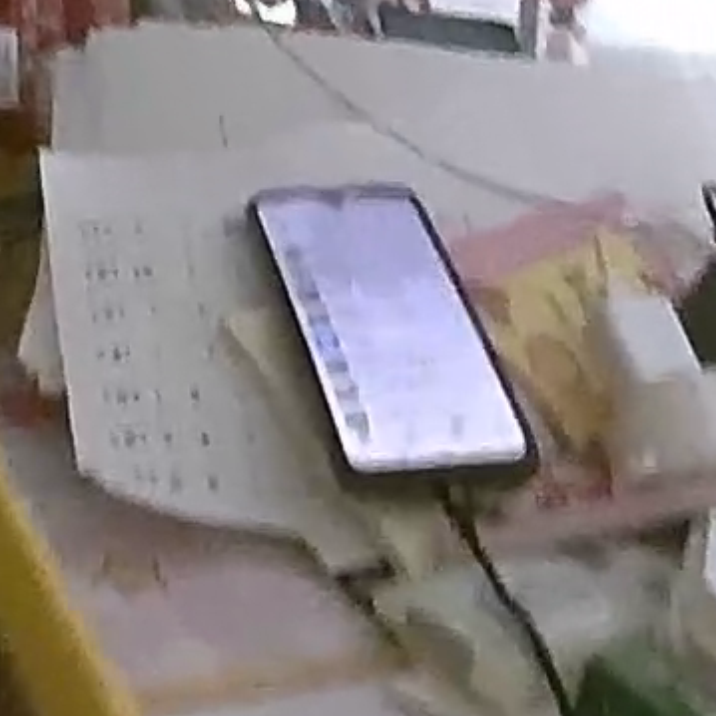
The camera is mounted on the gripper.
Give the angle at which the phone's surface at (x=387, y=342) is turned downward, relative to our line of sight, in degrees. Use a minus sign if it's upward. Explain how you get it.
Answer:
Normal (right, down, forward): (0.13, -0.74, -0.65)
Result: -49
